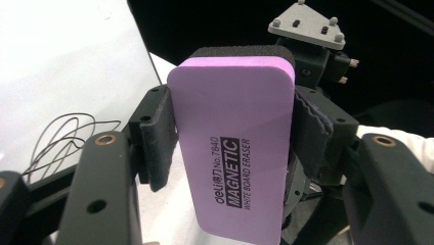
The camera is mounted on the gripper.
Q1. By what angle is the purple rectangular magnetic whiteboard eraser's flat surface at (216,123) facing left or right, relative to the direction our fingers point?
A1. 16° left

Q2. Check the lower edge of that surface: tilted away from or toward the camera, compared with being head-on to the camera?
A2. away

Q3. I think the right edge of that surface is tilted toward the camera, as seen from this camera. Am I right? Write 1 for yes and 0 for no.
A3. 1

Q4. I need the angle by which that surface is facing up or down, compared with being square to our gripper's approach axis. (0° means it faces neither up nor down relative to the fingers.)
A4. 5° down

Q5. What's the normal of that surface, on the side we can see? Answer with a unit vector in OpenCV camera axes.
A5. [-0.28, 0.36, -0.89]

